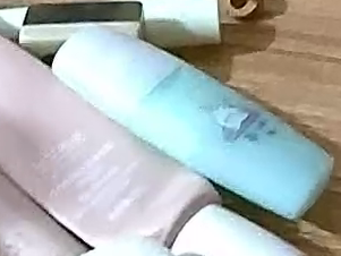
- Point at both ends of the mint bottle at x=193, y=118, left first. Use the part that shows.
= x=63, y=40 and x=321, y=196
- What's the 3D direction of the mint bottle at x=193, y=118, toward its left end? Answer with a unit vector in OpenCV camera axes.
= x=-0.79, y=-0.49, z=0.36
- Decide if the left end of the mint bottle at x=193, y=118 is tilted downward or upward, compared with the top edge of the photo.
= upward
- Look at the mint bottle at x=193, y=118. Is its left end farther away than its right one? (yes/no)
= yes
